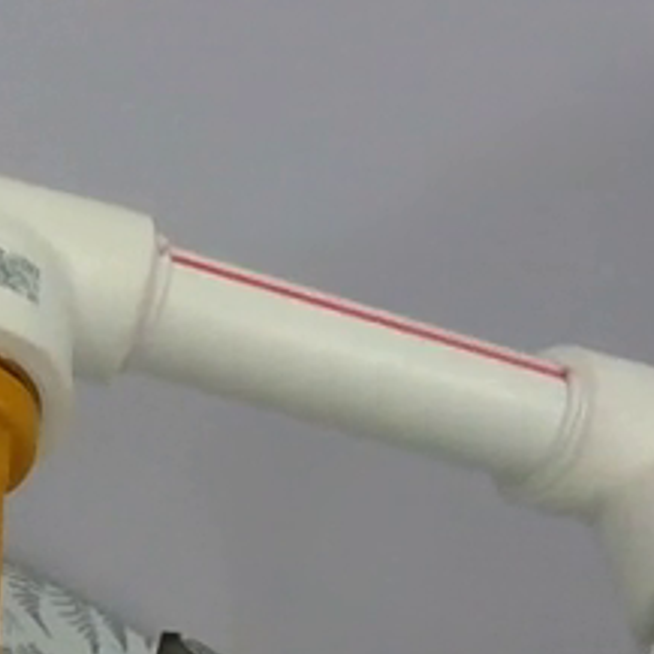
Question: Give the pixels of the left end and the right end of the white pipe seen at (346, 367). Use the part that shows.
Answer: (150, 307) and (561, 433)

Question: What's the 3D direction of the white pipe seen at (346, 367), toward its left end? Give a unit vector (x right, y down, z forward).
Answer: (-0.89, -0.31, -0.34)

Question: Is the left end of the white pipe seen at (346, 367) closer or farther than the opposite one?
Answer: Closer

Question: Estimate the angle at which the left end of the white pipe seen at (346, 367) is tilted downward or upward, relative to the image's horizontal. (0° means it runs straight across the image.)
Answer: Upward by 17°

